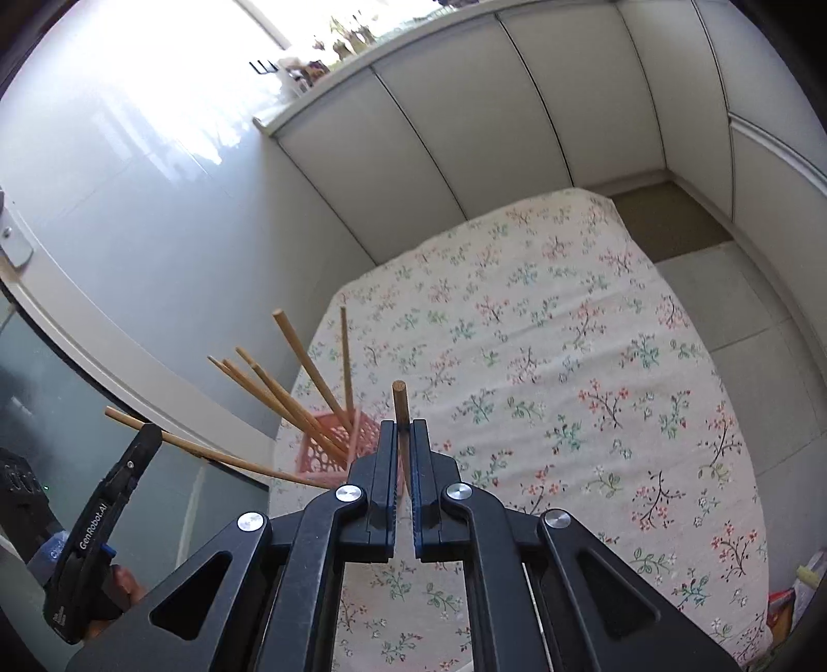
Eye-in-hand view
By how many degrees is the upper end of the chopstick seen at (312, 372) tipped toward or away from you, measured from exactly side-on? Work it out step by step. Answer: Ends: upper (276, 310); lower (352, 431)
Axis, lower to upper (right, down, forward): (-0.30, -0.79, -0.53)
Result: toward by 31 degrees
